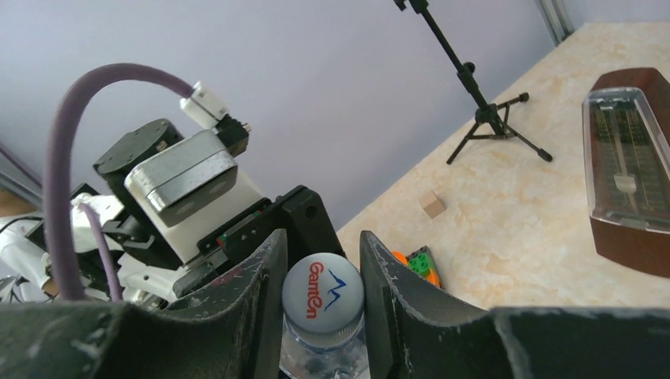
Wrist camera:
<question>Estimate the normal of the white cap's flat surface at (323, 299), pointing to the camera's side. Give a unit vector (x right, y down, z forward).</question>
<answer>(0.01, -0.57, -0.82)</answer>
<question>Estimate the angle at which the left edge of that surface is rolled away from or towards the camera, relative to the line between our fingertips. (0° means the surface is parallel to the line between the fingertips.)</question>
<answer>0 degrees</answer>
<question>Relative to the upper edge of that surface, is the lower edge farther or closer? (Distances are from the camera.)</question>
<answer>closer</answer>
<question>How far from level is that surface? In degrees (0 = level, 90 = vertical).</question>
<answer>44 degrees</answer>
